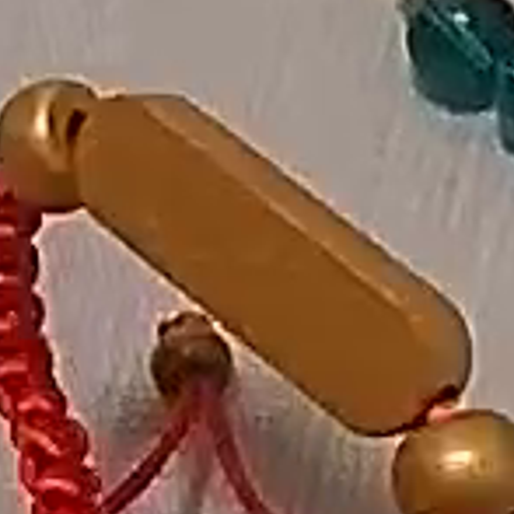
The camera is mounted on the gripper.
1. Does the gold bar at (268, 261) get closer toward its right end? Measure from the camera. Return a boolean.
true
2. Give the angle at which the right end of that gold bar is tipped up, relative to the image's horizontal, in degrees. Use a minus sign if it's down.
-39
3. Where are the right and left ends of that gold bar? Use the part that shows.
(449, 408) and (87, 114)
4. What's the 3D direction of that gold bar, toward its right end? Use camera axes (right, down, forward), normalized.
(0.69, 0.56, -0.47)
